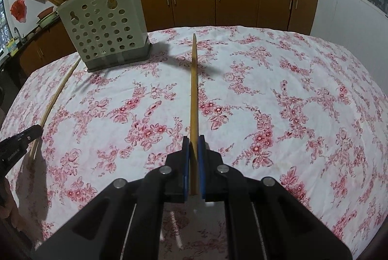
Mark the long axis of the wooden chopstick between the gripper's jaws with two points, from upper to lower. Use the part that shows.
(194, 33) and (193, 195)

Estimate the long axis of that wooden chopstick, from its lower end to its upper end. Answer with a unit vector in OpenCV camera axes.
x=0.00, y=-0.86, z=0.50

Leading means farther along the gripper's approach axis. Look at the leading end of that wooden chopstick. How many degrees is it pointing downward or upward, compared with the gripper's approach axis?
35 degrees upward

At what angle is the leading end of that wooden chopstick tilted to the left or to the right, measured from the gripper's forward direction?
1 degree to the right

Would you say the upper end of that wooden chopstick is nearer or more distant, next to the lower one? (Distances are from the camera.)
More distant

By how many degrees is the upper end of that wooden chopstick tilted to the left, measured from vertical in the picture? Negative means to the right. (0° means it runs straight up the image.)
0

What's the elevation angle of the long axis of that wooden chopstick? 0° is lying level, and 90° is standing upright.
0 degrees

